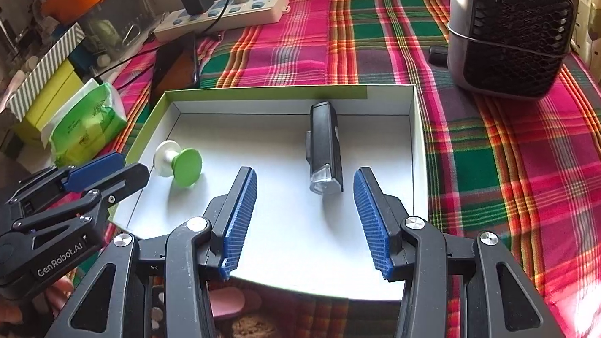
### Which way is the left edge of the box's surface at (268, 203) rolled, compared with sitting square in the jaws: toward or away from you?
Away

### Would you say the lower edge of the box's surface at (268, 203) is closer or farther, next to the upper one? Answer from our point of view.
Closer

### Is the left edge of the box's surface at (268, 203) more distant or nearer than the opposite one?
More distant

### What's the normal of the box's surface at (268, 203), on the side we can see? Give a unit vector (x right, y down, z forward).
x=-0.22, y=-0.46, z=-0.86

